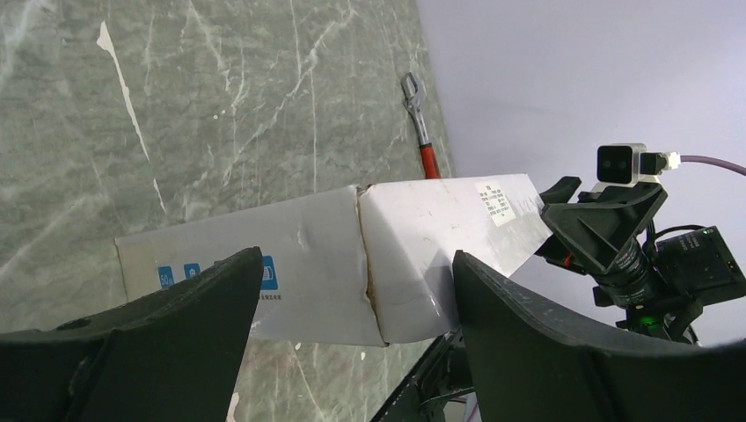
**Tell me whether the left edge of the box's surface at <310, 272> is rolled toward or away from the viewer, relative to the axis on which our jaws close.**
Away

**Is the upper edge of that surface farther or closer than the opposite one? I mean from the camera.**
Closer

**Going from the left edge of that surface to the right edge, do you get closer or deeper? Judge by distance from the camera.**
Closer

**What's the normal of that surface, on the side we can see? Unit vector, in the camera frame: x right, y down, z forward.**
x=-0.56, y=0.11, z=-0.82

